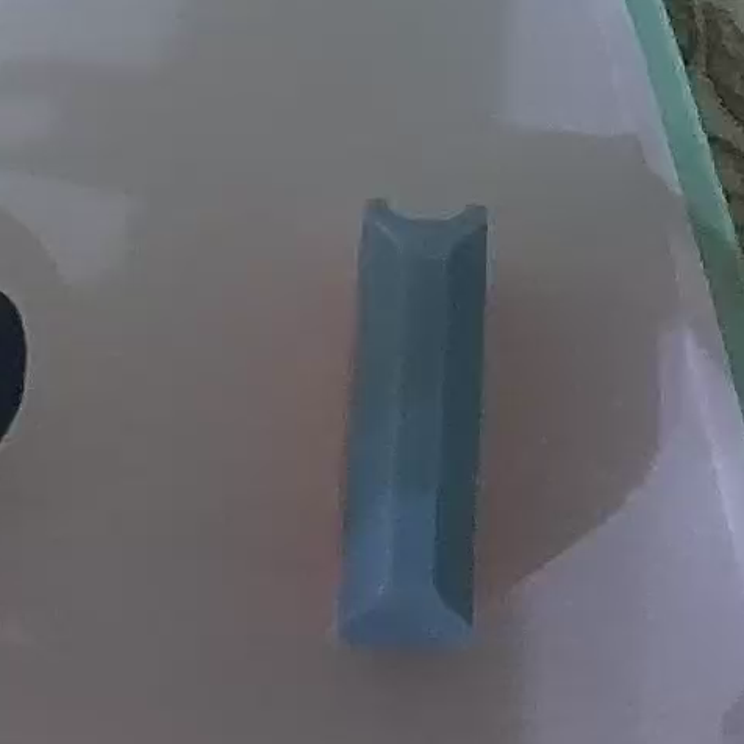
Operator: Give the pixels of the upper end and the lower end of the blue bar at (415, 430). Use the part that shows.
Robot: (426, 206) and (404, 652)
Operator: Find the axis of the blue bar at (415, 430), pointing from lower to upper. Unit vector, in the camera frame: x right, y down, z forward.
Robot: (0.06, -0.99, 0.16)
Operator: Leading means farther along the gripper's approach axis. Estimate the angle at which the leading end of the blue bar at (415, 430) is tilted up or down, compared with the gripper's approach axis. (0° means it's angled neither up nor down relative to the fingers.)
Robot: 44 deg up
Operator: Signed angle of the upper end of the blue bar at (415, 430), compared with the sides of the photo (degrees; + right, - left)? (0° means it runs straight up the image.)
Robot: 3
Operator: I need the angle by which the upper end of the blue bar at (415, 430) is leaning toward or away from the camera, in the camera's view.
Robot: 6 deg away
